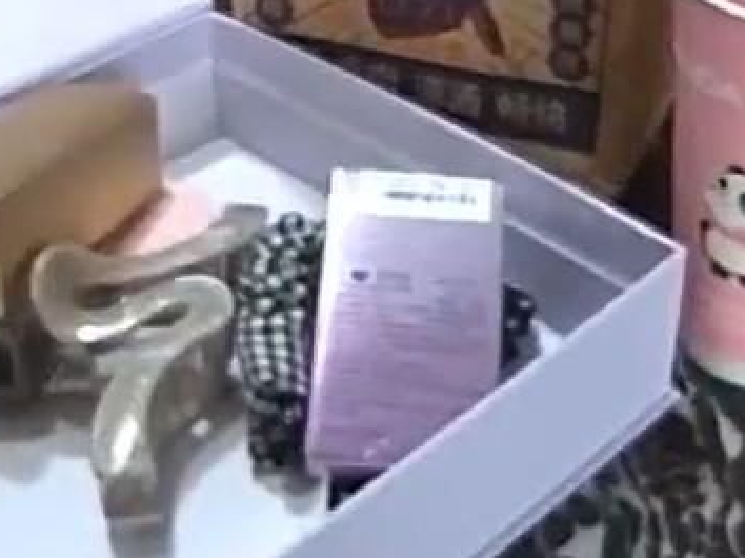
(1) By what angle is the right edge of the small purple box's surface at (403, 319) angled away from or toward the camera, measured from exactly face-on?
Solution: away by 3 deg
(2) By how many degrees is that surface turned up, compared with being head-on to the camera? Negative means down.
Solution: 26
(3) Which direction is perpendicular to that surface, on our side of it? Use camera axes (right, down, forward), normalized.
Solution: [0.02, -0.47, -0.88]
